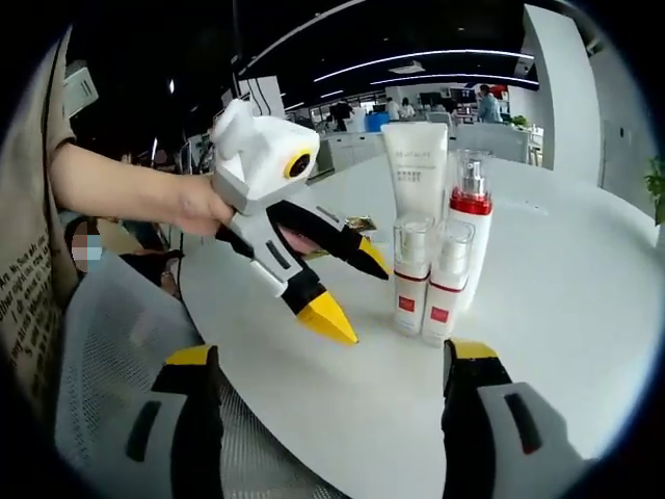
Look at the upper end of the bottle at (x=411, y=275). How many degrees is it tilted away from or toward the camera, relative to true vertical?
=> away from the camera by 6°
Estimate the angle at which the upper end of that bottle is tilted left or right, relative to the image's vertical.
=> right by 4°
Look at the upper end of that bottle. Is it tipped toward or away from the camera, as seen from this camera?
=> toward the camera
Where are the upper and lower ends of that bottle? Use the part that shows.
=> (x=413, y=214) and (x=404, y=335)
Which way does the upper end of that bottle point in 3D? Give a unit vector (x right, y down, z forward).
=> (-0.13, -0.88, -0.46)
